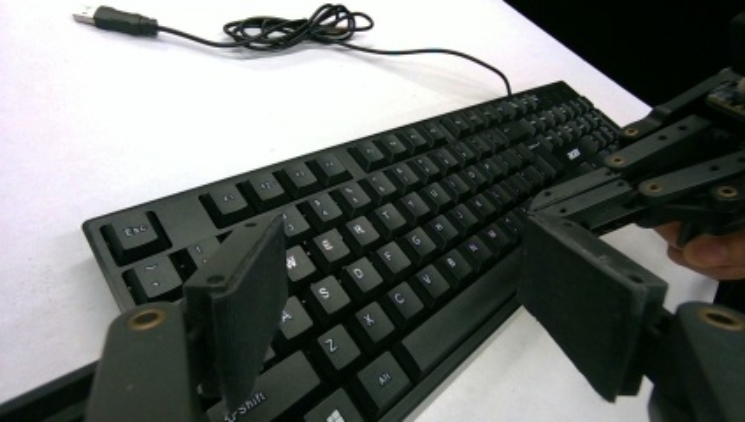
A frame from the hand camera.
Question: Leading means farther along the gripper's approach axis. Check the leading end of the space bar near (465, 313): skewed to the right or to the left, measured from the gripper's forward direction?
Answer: right

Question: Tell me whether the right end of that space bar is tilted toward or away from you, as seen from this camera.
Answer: away

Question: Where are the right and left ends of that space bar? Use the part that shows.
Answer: (527, 258) and (402, 367)

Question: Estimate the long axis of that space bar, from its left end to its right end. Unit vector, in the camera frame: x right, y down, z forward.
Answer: x=0.72, y=-0.34, z=0.61

